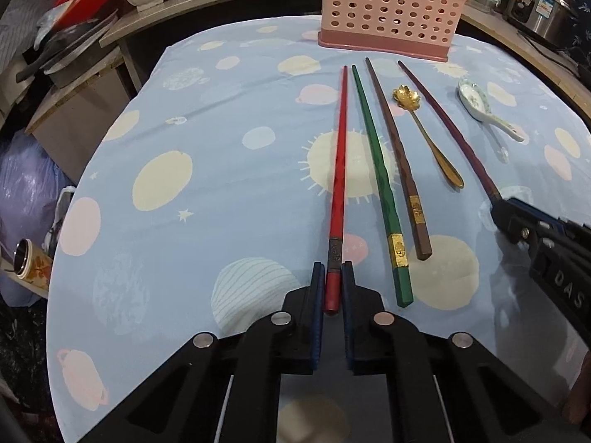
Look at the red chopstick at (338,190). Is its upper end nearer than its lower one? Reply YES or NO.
NO
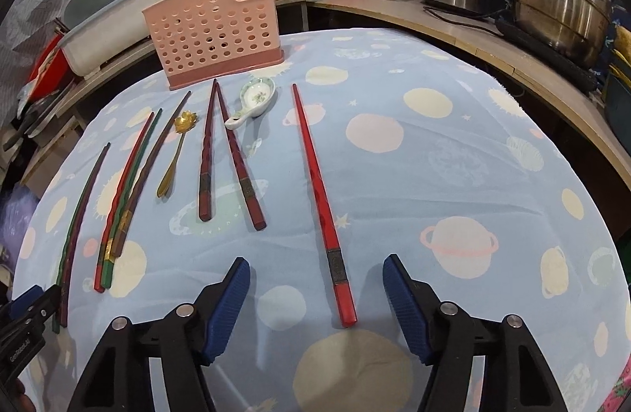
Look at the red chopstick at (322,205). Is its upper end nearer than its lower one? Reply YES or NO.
NO
